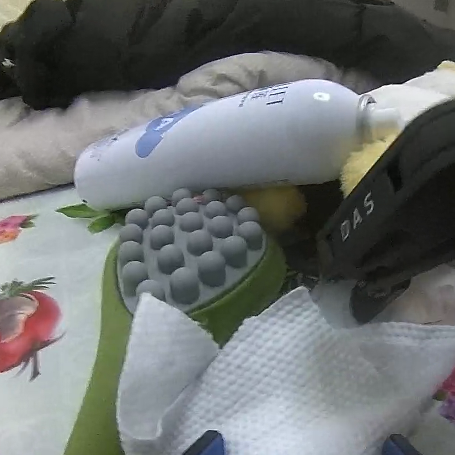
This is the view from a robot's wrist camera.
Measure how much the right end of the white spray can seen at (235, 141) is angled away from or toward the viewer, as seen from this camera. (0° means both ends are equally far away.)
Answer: Toward by 36 deg.
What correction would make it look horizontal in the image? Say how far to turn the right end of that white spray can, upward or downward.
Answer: Turn it down by 13 deg.
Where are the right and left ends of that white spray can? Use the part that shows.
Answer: (400, 116) and (76, 189)
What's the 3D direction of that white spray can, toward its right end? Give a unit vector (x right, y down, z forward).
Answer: [0.83, -0.09, -0.54]
